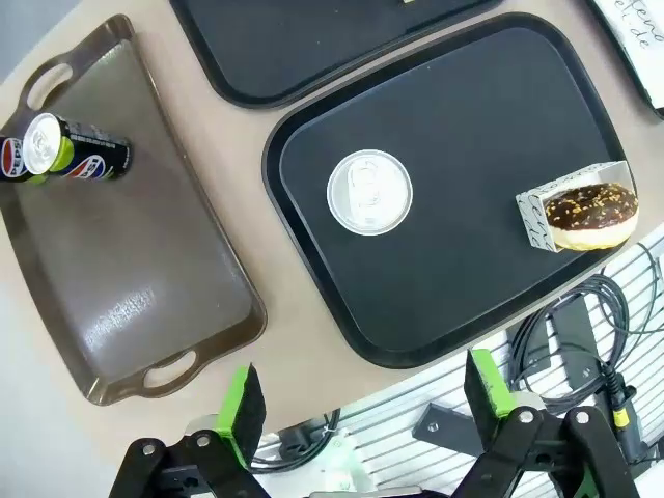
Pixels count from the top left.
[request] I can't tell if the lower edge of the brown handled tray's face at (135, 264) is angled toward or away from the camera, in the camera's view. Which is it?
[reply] away
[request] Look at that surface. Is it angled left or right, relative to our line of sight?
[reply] left
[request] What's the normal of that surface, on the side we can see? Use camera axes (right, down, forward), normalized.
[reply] [-0.09, 0.13, -0.99]
